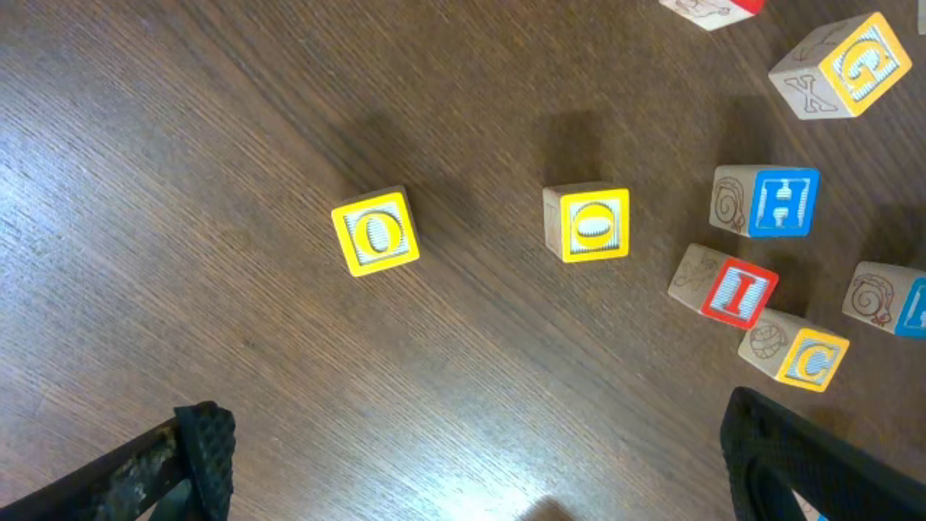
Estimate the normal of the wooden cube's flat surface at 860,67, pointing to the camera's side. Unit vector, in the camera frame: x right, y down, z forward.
x=0.06, y=0.24, z=-0.97
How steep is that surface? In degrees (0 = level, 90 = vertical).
2 deg
